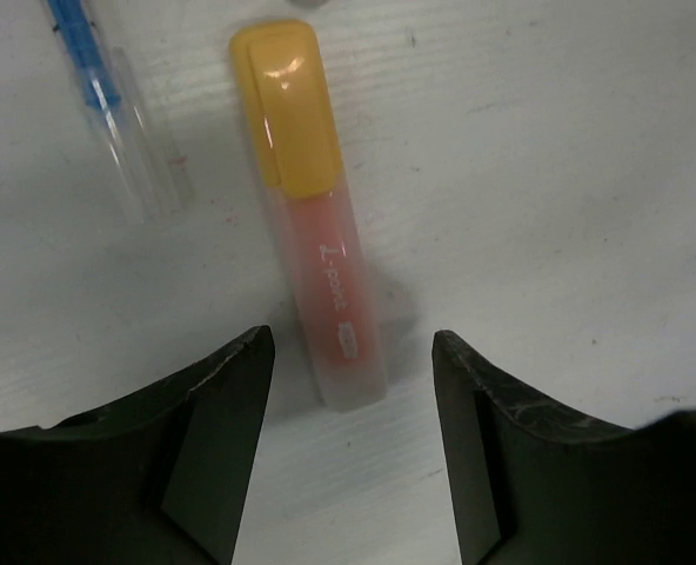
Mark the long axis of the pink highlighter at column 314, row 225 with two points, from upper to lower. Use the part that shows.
column 266, row 22 and column 358, row 406
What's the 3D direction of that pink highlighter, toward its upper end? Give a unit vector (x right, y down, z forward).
(-0.20, -0.91, -0.37)
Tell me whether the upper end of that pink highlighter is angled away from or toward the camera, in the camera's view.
toward the camera
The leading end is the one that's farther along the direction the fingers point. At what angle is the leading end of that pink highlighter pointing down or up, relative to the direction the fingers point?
up by 63 degrees
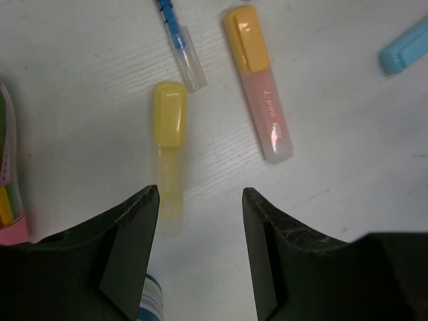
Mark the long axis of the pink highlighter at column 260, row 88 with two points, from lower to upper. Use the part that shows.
column 281, row 161 and column 236, row 7
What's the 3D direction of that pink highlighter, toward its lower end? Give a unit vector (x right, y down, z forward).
(0.34, 0.88, 0.34)
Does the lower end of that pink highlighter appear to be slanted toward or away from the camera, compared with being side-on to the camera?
away from the camera
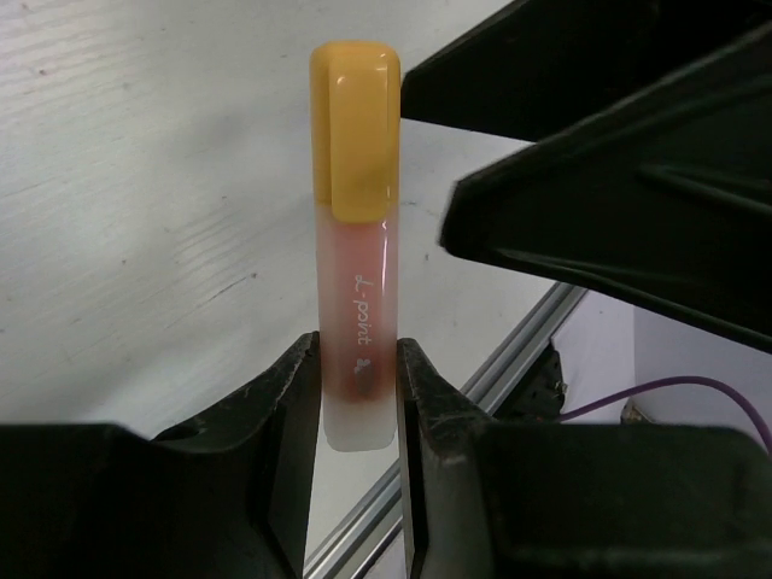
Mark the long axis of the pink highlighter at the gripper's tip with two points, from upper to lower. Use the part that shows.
column 350, row 41 and column 363, row 450
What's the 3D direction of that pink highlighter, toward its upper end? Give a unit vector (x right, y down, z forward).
(-0.01, -0.95, -0.30)
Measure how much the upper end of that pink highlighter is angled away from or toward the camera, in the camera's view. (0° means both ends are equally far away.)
toward the camera by 16 degrees
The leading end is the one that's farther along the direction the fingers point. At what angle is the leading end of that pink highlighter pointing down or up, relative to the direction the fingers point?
up by 57 degrees
